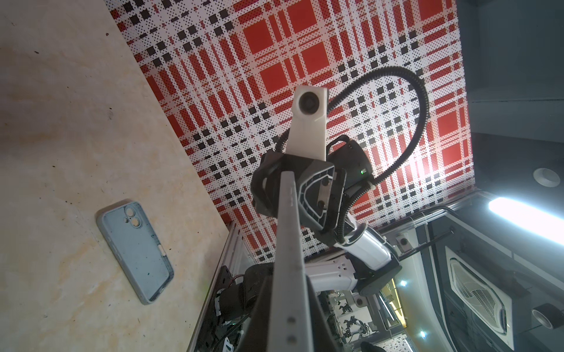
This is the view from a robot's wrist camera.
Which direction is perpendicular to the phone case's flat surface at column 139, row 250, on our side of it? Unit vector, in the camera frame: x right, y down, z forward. x=0.92, y=-0.38, z=-0.07
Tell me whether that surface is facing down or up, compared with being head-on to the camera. up
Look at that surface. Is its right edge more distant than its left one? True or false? true
